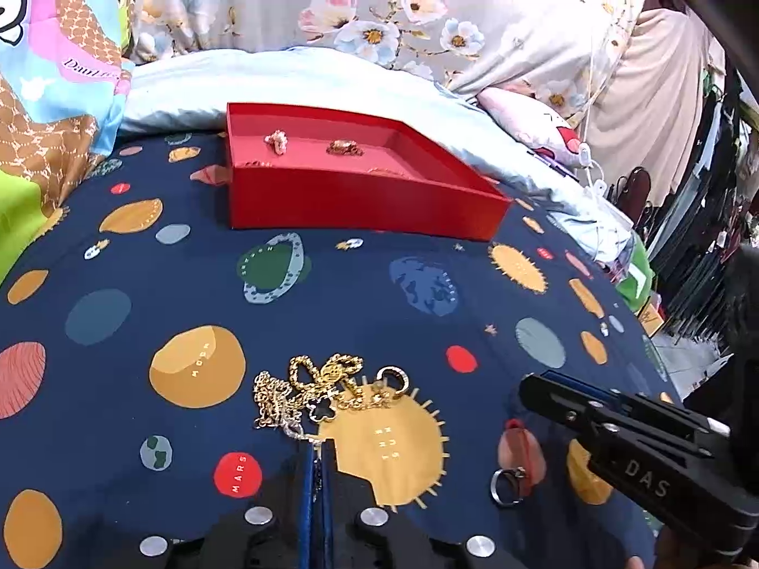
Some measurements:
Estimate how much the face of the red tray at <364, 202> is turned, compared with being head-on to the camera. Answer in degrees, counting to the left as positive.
-22
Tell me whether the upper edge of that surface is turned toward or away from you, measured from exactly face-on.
toward me
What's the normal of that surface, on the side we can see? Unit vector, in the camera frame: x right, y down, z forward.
[0.34, 0.69, -0.64]
